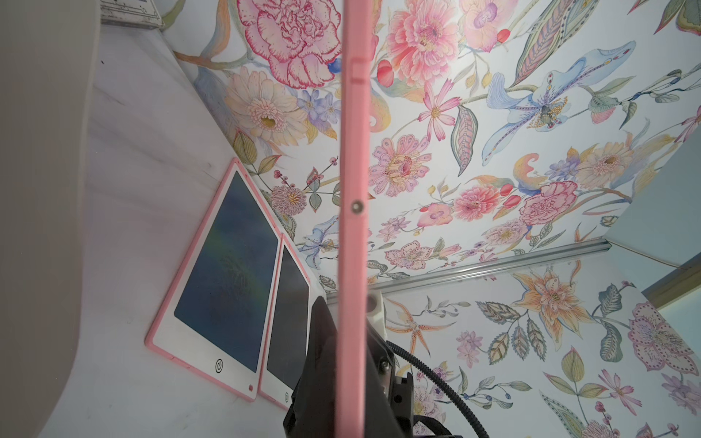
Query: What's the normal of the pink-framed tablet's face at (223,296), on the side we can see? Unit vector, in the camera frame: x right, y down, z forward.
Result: (0.97, -0.21, -0.09)
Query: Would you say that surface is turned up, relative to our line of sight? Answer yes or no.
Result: yes
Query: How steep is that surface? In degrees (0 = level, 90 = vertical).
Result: 1 degree
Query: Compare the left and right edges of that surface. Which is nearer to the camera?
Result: the left edge
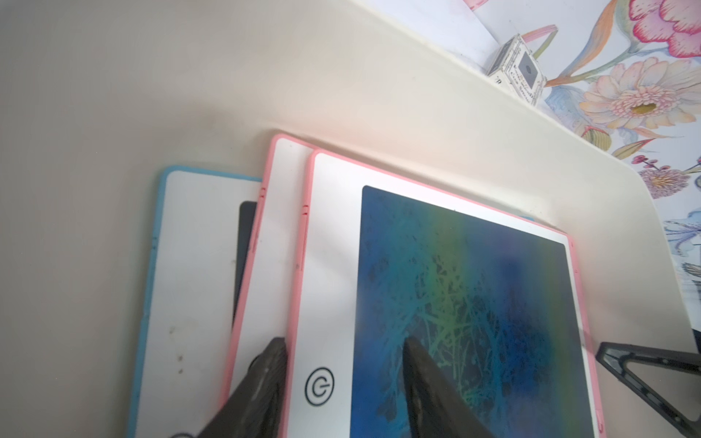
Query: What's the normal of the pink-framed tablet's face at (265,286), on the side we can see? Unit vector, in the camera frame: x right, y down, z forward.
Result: (0.40, -0.23, -0.89)
